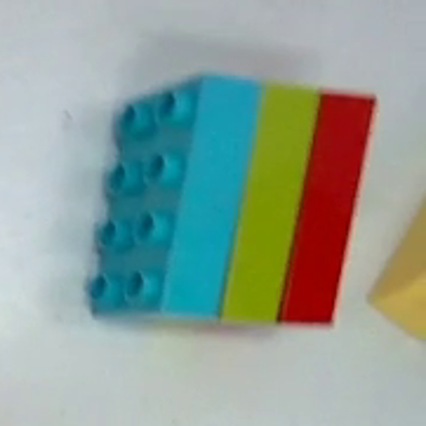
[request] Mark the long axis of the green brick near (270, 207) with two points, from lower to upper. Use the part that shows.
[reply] (249, 321) and (294, 83)
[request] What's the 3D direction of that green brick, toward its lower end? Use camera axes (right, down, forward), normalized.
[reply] (-0.07, 0.98, -0.16)
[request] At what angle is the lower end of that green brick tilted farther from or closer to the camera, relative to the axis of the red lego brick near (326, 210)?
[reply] 2 degrees closer to the camera
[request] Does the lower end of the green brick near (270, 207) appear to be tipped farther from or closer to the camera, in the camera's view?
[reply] closer to the camera
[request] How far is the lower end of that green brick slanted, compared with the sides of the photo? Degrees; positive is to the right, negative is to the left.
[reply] -11
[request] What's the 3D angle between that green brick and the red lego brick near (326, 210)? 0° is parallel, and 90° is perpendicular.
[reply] 3 degrees
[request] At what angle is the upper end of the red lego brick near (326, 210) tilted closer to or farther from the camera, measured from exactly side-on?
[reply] 7 degrees farther from the camera
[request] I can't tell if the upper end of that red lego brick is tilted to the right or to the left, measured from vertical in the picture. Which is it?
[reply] to the right
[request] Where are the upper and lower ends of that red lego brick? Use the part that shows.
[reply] (348, 89) and (308, 321)
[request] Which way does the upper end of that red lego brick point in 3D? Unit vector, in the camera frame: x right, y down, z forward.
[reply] (0.04, -0.99, 0.12)
